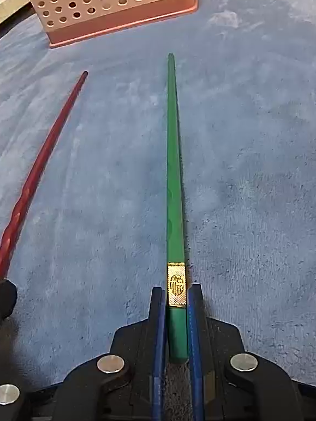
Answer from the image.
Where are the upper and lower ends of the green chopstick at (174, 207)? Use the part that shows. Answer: (171, 53) and (178, 362)
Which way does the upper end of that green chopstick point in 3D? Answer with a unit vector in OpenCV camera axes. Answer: (0.01, -0.77, 0.64)
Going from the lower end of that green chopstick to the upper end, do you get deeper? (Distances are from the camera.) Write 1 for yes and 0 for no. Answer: 1
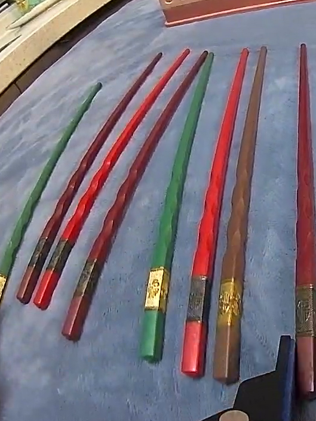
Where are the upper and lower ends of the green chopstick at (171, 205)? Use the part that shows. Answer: (211, 53) and (149, 361)
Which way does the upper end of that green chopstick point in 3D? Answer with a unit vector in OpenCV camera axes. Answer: (0.17, -0.76, 0.63)
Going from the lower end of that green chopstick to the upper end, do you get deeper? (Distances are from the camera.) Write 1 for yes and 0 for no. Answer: 1
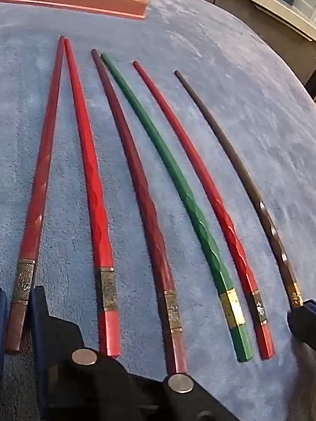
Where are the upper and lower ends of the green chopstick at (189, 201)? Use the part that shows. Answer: (101, 54) and (247, 360)
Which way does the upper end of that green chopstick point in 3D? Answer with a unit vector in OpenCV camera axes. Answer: (-0.38, -0.85, 0.36)
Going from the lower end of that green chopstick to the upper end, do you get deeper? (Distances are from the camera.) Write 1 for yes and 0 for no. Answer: 1
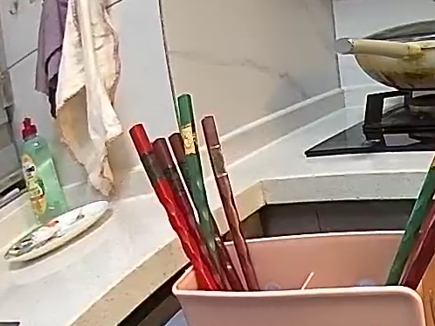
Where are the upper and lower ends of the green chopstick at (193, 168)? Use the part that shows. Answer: (181, 94) and (208, 242)
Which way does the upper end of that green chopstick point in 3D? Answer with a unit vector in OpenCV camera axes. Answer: (-0.23, -0.96, 0.17)
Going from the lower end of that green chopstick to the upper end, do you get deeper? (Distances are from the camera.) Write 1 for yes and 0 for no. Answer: 1
